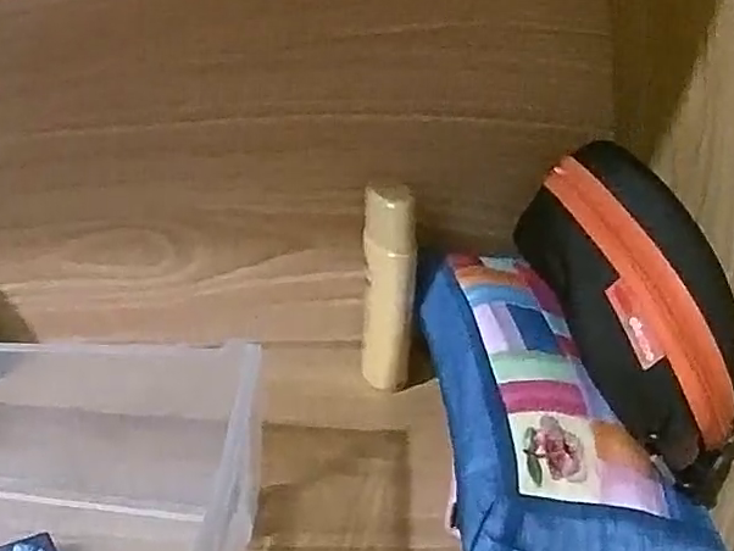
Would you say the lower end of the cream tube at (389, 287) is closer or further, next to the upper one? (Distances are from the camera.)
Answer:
Further
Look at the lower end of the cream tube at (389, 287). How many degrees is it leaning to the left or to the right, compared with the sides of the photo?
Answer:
2° to the left
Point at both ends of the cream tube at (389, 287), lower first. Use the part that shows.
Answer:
(382, 389) and (390, 184)
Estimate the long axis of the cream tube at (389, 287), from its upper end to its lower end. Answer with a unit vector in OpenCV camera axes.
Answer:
[-0.05, 0.90, 0.44]
